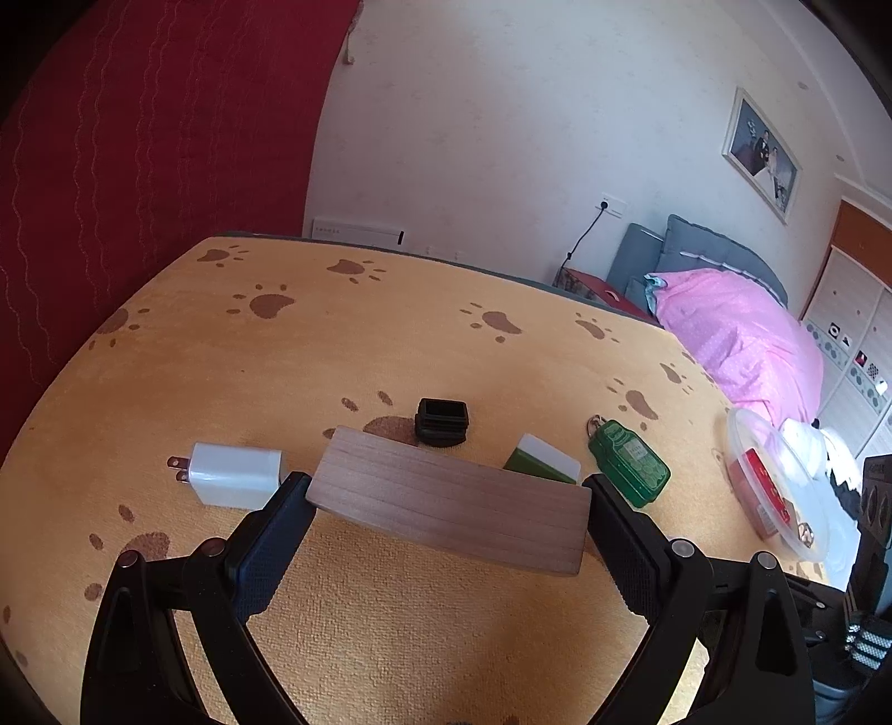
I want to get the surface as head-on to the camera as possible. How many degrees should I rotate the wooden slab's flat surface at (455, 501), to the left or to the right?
Turn it 1 degree left
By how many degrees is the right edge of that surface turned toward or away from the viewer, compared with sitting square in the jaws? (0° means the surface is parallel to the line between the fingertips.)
1 degree toward
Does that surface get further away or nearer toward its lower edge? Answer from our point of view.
Nearer
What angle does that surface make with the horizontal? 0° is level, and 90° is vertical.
22 degrees
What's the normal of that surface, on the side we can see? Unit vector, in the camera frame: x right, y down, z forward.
[0.00, -0.62, -0.79]
